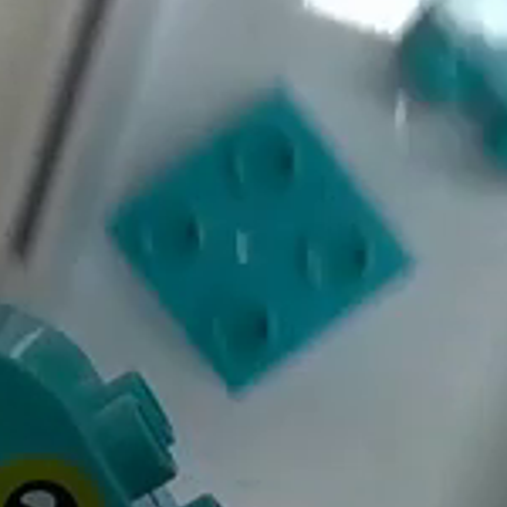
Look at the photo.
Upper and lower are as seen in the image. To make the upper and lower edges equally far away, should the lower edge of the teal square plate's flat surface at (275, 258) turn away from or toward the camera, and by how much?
turn it toward the camera by 7 degrees
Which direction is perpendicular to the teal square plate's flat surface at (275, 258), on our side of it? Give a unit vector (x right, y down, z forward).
x=-0.03, y=0.11, z=-0.99
